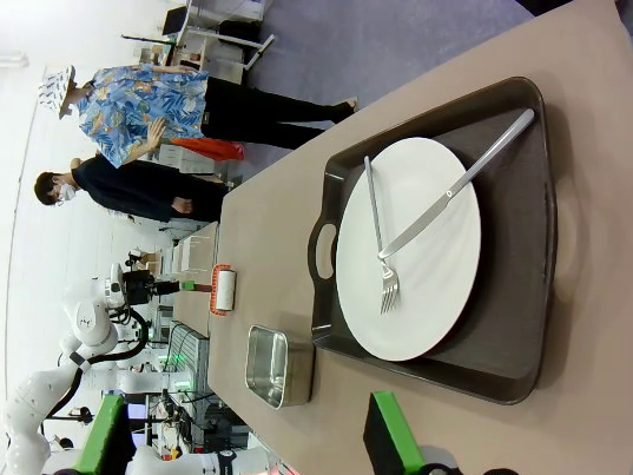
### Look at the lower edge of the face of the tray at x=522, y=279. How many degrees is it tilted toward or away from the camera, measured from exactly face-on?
5 deg toward

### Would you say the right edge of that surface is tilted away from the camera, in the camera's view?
no

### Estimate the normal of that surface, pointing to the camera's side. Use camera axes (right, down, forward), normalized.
x=-0.84, y=-0.12, z=-0.53

